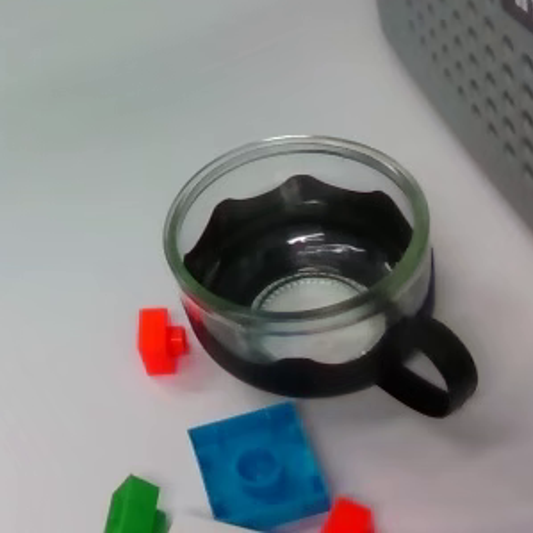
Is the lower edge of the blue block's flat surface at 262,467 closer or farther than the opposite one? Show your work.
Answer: Normal (right, down, forward): [-0.17, -0.64, -0.75]
Result: Closer
